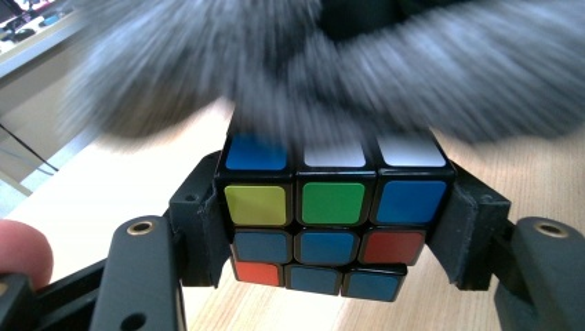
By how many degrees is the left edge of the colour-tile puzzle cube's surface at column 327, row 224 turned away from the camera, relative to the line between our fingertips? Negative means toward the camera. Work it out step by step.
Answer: Normal (right, down, forward): [-0.03, 0.52, -0.86]
Line between the fingertips: [1.00, 0.00, 0.00]
Result: 2
